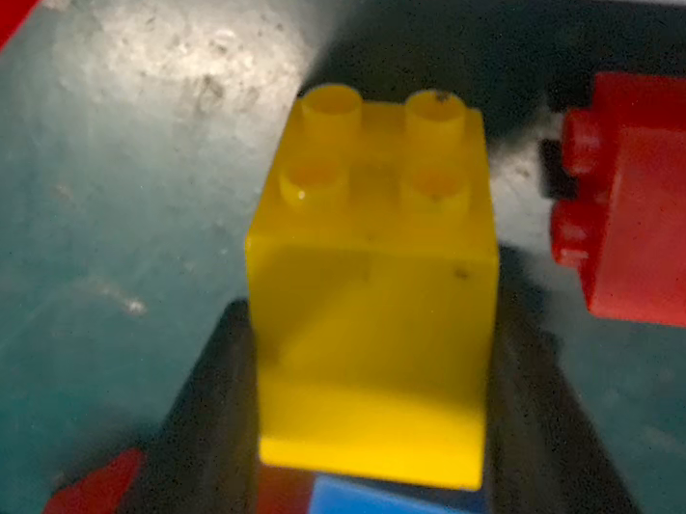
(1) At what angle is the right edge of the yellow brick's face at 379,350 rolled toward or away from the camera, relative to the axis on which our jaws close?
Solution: Toward by 4 deg
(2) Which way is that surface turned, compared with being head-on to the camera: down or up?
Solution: Down
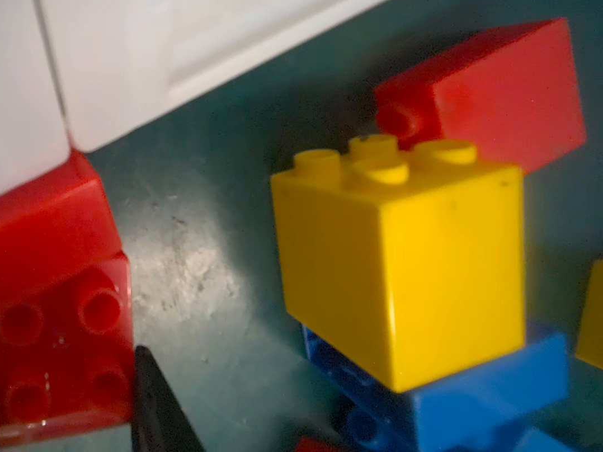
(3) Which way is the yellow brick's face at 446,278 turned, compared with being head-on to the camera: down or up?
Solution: Down
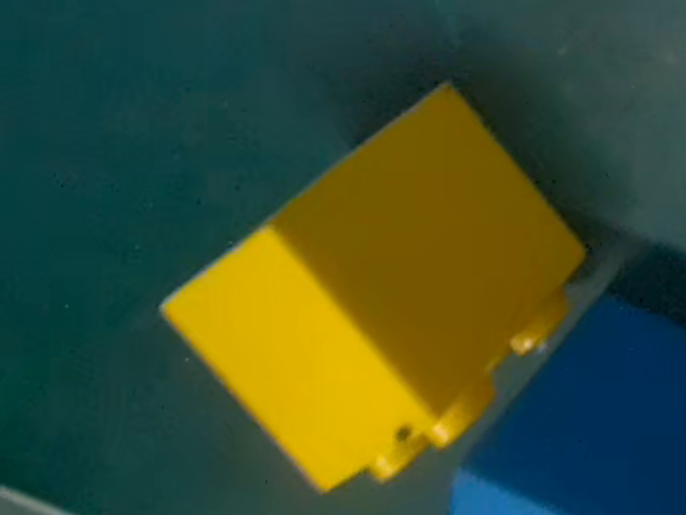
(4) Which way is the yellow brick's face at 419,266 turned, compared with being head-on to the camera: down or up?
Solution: Up
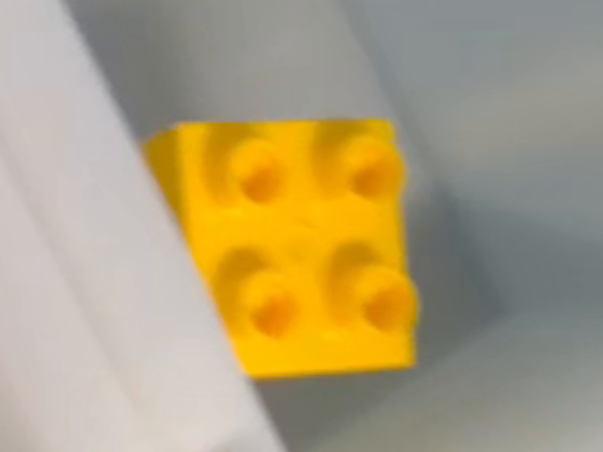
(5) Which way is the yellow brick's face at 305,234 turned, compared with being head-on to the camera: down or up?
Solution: Up
